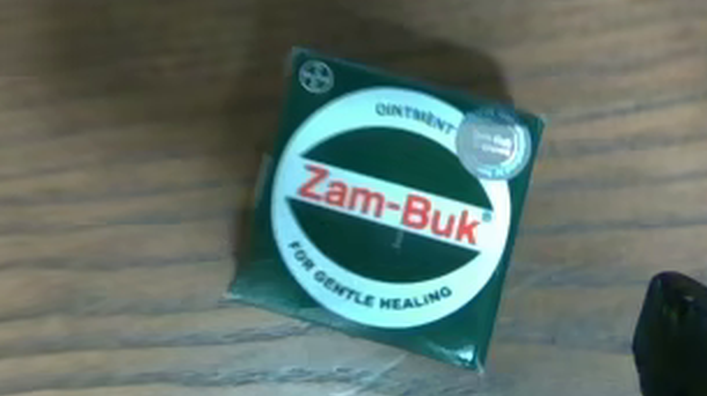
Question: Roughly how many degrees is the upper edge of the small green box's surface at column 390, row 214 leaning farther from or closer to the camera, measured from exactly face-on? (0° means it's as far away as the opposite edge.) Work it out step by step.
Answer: Normal (right, down, forward): x=0.06, y=0.05, z=-1.00
Result: Closer by 4°

